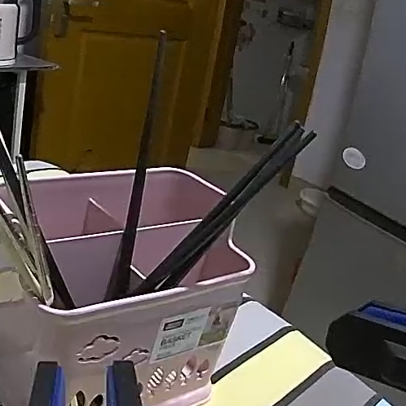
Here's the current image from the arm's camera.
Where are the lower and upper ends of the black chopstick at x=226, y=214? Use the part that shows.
x=141, y=301 and x=307, y=125
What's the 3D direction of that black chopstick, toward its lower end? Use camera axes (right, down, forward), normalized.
x=-0.69, y=0.73, z=0.02
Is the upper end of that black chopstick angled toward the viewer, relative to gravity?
no
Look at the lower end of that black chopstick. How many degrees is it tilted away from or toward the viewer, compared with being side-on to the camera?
1° away from the viewer
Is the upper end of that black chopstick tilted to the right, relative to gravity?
yes
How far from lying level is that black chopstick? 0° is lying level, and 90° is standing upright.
55°
